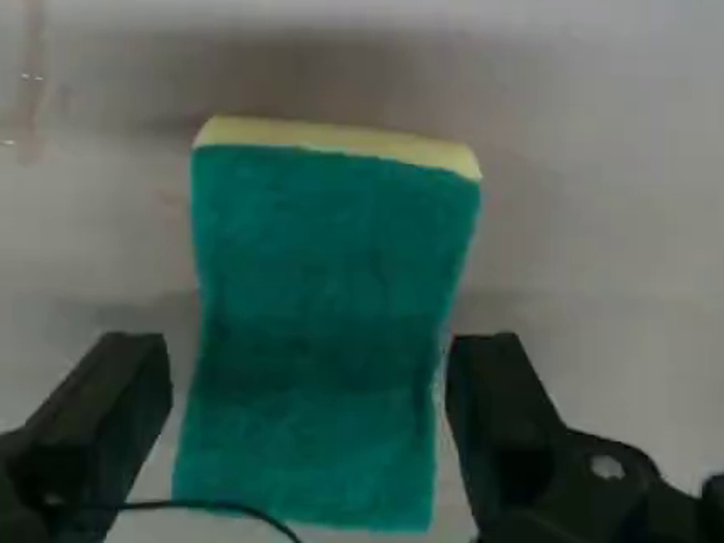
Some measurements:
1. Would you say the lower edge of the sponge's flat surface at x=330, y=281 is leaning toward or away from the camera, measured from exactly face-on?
Away
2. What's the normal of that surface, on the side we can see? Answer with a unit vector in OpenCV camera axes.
(0.01, 0.47, -0.88)
